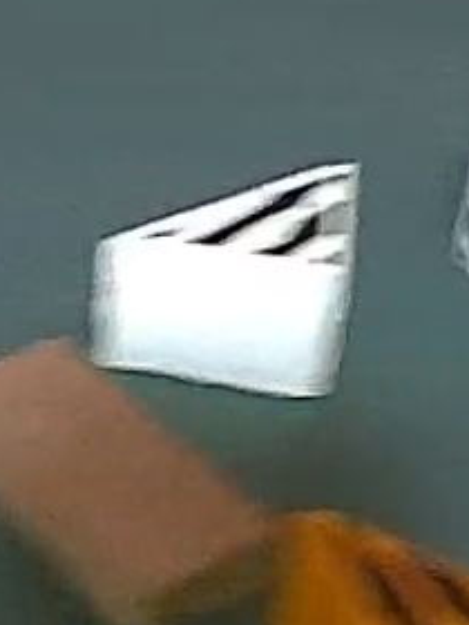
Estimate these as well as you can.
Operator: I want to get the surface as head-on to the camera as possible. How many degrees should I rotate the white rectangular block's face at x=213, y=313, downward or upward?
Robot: Turn it upward by 34°
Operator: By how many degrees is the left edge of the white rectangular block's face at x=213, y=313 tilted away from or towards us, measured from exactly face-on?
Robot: Away from us by 5°
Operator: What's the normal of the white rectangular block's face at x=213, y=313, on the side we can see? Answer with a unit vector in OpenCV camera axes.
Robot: x=-0.06, y=0.56, z=-0.83
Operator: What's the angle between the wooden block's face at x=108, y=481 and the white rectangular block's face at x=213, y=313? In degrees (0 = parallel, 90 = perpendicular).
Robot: 86°
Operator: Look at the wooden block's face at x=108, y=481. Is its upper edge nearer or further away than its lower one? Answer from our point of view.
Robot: Further away
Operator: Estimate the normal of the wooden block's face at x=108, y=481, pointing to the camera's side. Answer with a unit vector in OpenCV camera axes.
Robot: x=0.11, y=-0.78, z=-0.62
